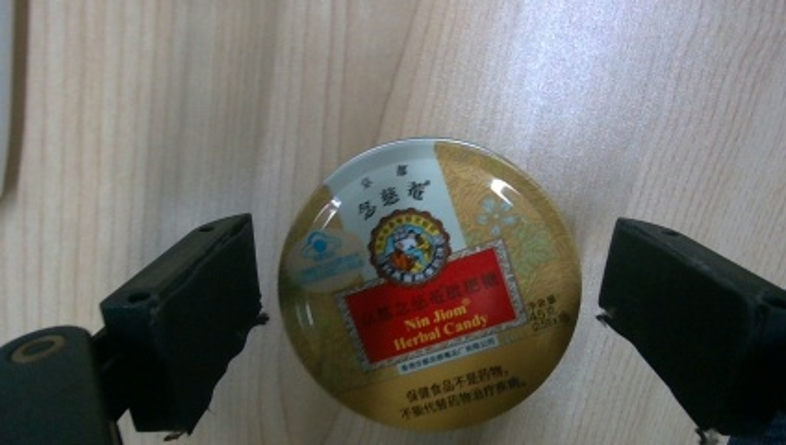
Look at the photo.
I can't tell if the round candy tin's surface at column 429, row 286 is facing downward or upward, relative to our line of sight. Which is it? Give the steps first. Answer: Normal (right, down, forward): [-0.06, 0.18, -0.98]
Result: down
